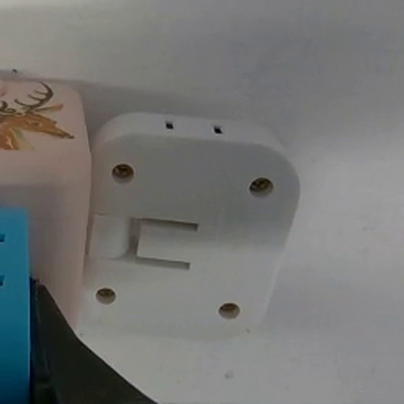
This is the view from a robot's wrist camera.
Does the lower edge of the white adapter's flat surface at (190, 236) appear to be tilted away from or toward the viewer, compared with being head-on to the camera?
away from the viewer
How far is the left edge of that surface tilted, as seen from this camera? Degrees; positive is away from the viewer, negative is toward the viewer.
-5
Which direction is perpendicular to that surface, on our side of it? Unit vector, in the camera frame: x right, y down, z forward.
[0.10, 0.43, -0.90]
